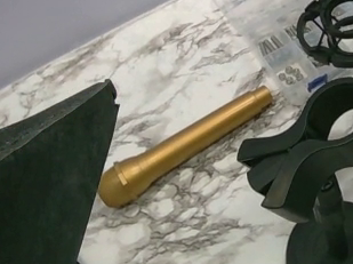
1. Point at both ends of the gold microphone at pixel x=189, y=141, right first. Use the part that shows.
x=269, y=90 and x=100, y=198
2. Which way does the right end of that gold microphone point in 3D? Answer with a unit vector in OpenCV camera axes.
(0.85, -0.52, 0.06)
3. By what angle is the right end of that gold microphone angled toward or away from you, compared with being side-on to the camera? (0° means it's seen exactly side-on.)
5° away
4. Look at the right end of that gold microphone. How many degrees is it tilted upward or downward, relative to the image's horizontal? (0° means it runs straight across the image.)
32° up
